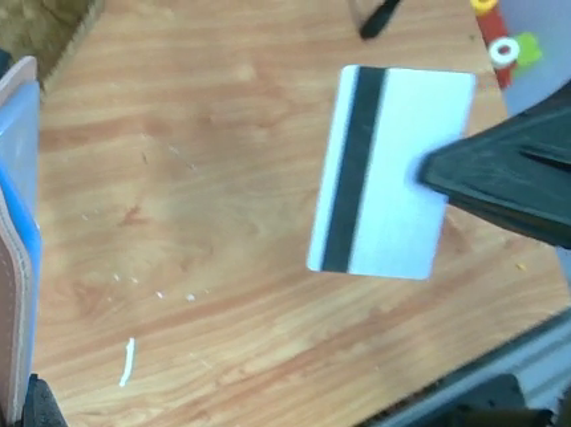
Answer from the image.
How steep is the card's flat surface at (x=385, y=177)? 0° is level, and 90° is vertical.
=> 33 deg
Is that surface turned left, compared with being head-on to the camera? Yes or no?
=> No
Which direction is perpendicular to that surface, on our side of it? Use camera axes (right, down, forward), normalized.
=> x=0.37, y=0.04, z=-0.93
